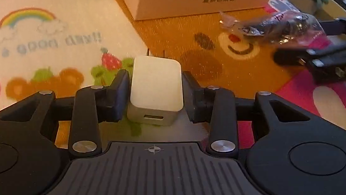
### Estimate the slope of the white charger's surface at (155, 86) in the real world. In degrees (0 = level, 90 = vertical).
10°.

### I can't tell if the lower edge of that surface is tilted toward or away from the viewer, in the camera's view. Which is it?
Toward.

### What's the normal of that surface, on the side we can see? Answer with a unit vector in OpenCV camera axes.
[0.16, -0.44, -0.88]

